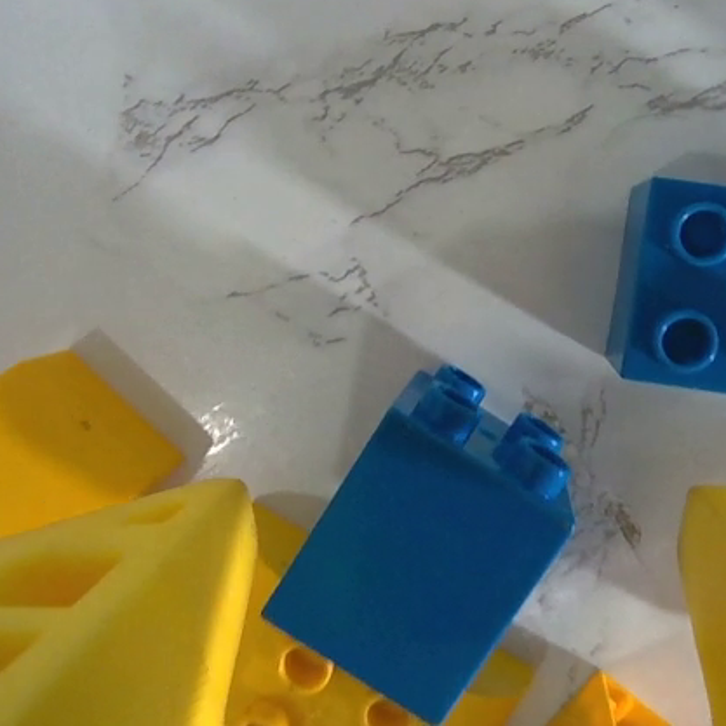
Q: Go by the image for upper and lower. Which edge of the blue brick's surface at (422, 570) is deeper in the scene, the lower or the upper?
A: Lower.
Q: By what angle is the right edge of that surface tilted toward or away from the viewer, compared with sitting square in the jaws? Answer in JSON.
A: {"direction": "toward", "degrees": 3}
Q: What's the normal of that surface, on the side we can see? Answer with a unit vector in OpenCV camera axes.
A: x=-0.21, y=0.15, z=-0.97
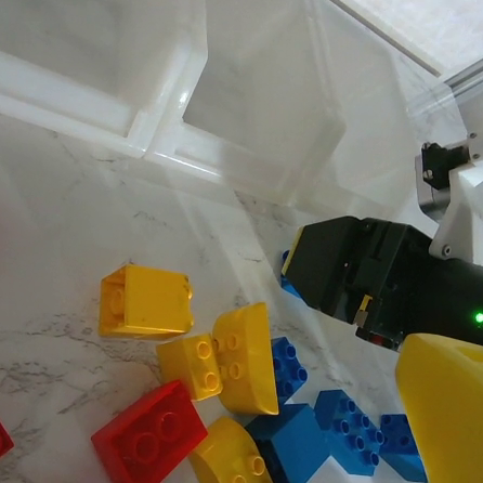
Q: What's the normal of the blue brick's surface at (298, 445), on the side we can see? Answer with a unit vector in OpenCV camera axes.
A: x=0.64, y=-0.35, z=-0.68
